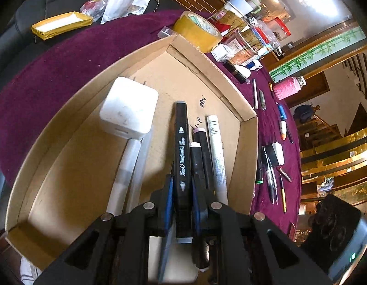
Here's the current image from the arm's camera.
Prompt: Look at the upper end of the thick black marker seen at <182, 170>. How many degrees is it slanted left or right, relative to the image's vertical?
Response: Left by 1 degree

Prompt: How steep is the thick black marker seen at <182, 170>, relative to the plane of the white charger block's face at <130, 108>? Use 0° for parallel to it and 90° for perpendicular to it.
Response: 11 degrees

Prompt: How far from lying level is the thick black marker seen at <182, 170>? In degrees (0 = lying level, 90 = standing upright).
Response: 10 degrees

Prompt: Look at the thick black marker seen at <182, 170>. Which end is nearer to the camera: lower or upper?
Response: Lower

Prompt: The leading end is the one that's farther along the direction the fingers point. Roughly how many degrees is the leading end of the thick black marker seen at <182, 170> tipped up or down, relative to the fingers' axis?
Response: Up by 44 degrees

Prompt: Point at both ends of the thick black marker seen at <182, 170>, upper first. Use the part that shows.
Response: <181, 101> and <183, 237>

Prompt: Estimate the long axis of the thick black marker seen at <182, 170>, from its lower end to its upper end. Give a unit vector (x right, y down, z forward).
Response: x=-0.02, y=-0.86, z=0.51

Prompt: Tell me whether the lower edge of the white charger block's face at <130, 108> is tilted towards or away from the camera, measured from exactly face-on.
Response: Towards

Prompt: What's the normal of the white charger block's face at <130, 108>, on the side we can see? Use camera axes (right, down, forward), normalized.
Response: x=0.56, y=-0.26, z=-0.79

